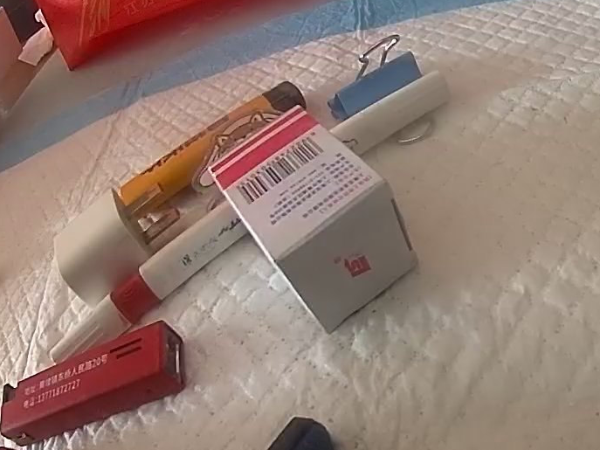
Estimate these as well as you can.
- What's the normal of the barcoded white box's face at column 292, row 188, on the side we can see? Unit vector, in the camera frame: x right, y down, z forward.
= [-0.37, -0.63, -0.68]
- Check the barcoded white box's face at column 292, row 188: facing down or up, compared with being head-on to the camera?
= up
